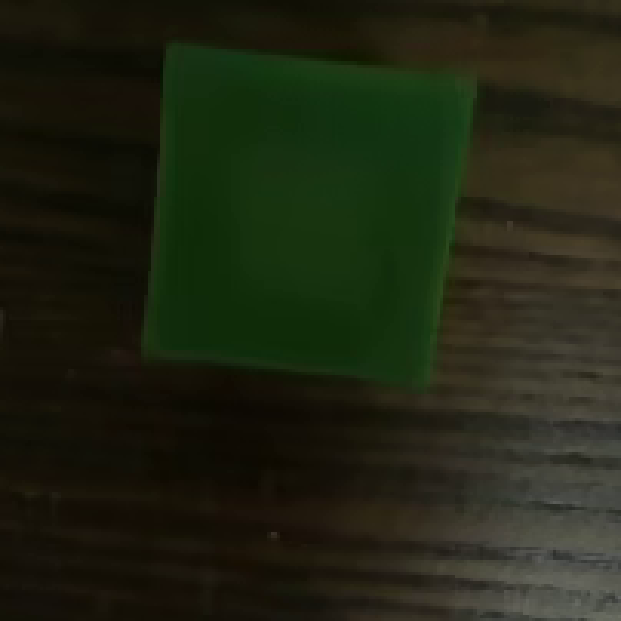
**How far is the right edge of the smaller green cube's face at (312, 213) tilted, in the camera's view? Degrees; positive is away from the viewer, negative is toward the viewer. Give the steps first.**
Normal (right, down, forward): x=0.02, y=0.03, z=-1.00
Result: 1

